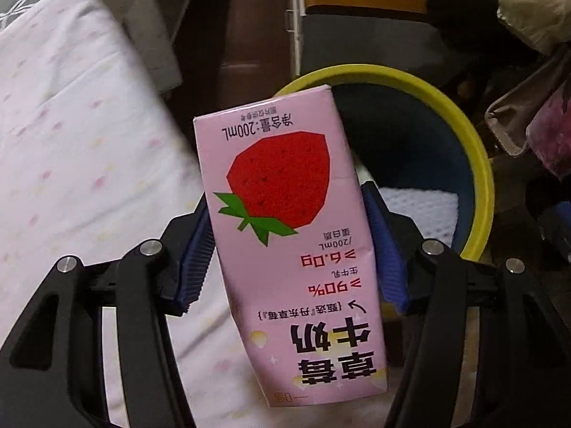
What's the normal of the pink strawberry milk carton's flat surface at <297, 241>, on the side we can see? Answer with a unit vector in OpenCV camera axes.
x=-0.11, y=0.05, z=-0.99

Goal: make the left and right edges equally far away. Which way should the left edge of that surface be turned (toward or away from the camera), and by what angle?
Turn it toward the camera by 4°

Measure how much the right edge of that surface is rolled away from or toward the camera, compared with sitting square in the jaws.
Toward by 7°

